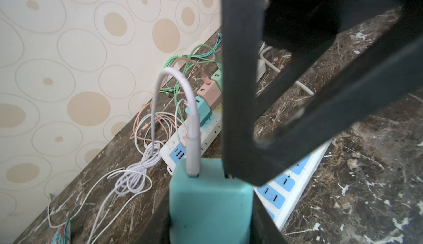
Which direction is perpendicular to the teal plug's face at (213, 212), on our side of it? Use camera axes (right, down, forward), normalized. x=-0.02, y=0.19, z=-0.98
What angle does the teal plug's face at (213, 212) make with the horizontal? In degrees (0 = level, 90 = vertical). 50°.
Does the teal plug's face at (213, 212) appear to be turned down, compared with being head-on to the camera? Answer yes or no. Yes.
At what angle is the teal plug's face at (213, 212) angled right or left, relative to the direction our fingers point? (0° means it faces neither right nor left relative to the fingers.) 3° left.
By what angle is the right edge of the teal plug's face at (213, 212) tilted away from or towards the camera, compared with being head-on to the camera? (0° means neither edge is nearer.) 1° towards.
